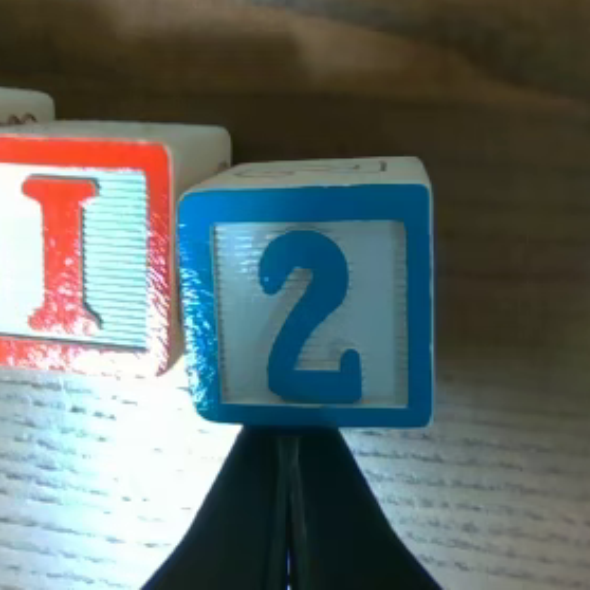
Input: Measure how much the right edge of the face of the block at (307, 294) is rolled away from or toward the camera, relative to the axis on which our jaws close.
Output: Toward by 8 deg
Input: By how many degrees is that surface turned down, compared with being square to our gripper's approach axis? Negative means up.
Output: -15
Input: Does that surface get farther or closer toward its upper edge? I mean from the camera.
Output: Closer
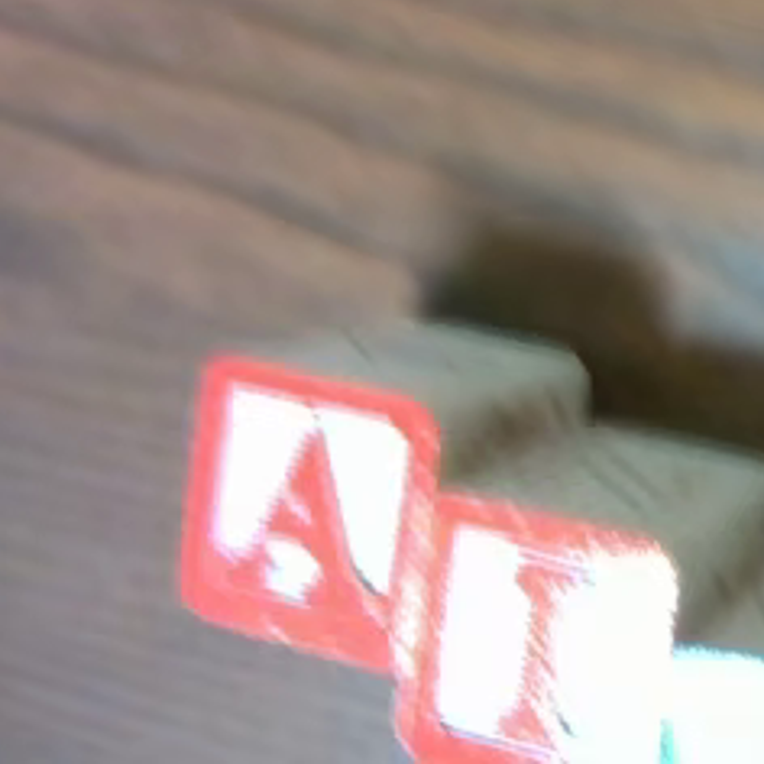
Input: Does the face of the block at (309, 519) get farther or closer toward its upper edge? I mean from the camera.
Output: Closer
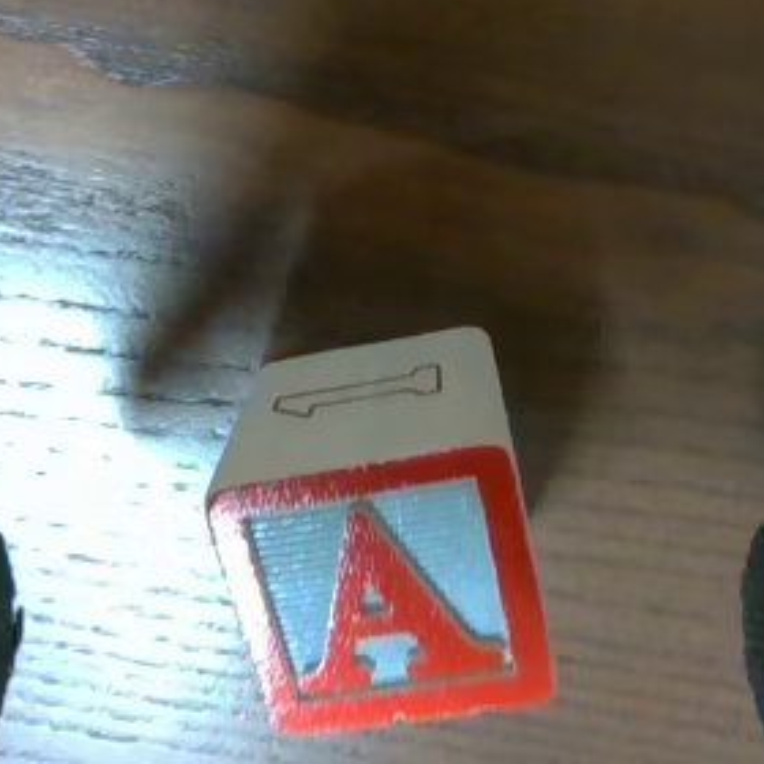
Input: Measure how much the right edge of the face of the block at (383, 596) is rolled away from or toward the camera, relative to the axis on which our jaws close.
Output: Toward by 3 deg
